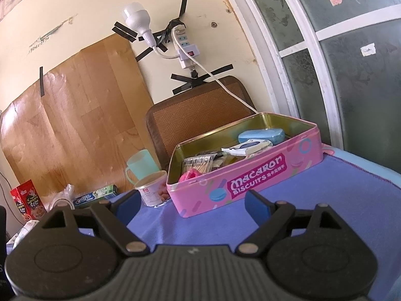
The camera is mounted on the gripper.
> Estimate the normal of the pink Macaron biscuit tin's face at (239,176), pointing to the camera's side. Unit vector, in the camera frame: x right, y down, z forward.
(0.05, 0.27, -0.96)
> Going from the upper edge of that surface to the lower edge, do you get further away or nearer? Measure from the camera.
Further away
